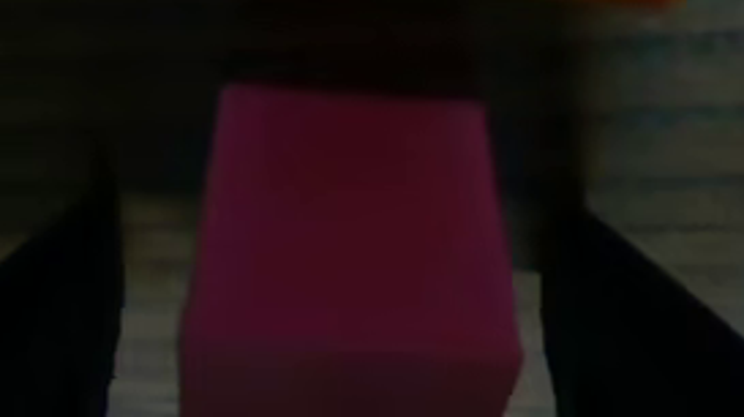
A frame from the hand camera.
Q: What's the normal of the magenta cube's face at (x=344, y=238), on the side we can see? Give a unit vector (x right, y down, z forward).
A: [0.12, -0.61, -0.78]
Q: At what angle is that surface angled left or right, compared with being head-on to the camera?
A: right by 7°
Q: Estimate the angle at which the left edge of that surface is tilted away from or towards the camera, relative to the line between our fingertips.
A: towards the camera by 6°
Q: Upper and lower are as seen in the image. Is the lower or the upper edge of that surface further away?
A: the upper edge
